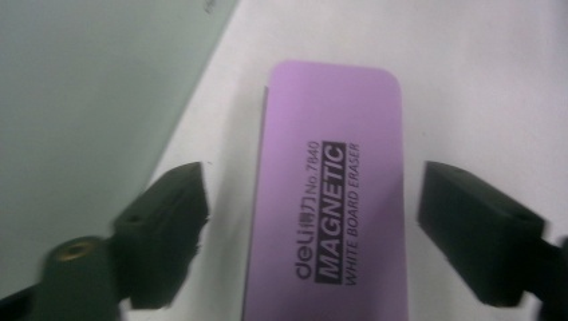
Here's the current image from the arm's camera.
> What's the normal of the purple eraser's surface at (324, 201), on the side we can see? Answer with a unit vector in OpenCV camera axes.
x=0.05, y=-0.26, z=-0.96
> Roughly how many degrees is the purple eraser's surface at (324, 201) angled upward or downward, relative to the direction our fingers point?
33° up.
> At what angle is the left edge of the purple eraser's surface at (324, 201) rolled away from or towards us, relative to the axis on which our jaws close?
3° towards.
